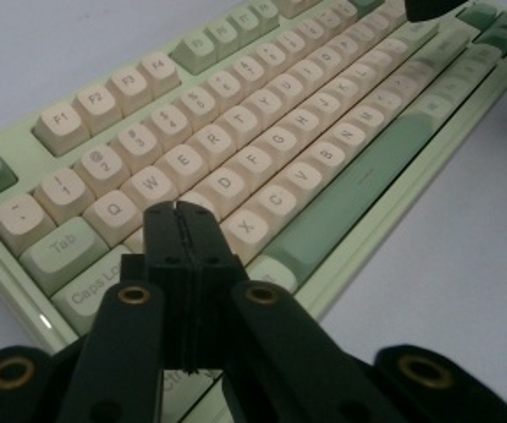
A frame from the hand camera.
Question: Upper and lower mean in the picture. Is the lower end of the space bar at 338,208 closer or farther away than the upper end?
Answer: closer

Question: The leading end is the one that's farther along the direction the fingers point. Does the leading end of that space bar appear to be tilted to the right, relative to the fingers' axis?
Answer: yes

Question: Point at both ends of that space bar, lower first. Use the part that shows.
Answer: 264,286 and 426,115

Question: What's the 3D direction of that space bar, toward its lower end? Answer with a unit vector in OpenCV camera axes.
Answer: (-0.58, 0.55, -0.60)

